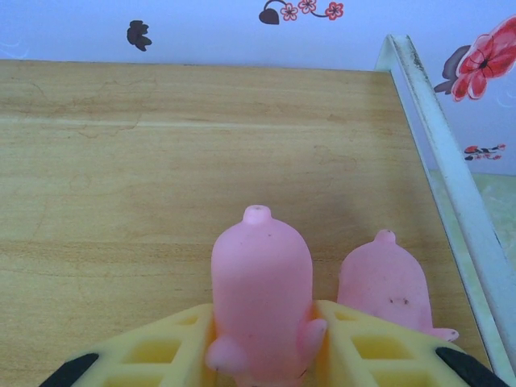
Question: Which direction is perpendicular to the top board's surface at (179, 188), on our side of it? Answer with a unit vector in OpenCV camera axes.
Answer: (0.03, -0.54, -0.84)

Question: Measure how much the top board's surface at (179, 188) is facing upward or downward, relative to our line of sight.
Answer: Up by 34°.

